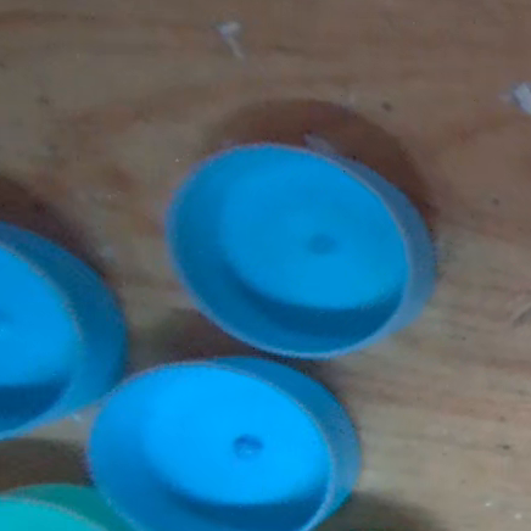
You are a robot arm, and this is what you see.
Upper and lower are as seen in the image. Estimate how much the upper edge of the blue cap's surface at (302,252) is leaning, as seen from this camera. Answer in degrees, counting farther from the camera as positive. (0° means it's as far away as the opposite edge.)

-15

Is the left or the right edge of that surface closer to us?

right

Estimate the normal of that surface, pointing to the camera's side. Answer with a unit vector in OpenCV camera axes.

(-0.43, 0.25, -0.87)

